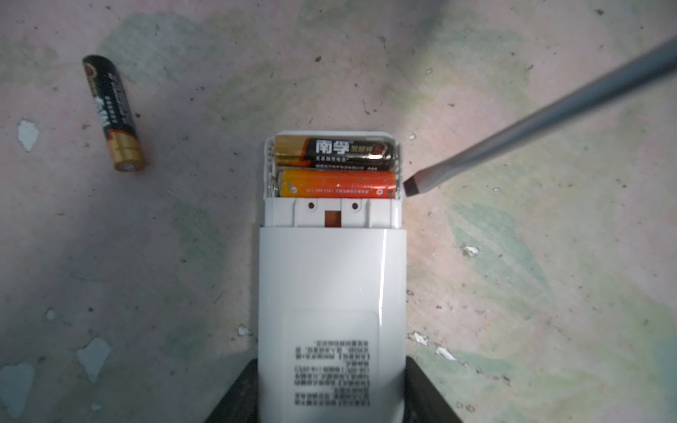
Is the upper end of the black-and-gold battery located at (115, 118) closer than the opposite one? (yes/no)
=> no
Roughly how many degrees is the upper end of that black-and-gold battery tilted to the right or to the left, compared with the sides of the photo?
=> to the left by 16 degrees
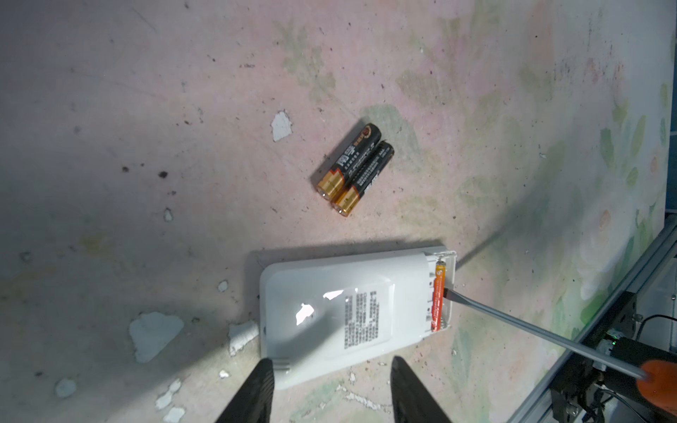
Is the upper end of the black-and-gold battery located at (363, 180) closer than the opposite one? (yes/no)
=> no
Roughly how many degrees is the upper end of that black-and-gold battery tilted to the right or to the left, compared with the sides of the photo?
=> to the right by 37 degrees
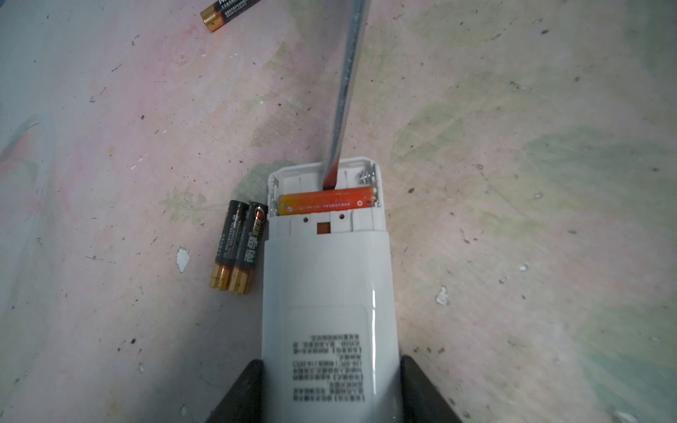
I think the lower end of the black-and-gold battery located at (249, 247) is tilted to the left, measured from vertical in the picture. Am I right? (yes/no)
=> yes
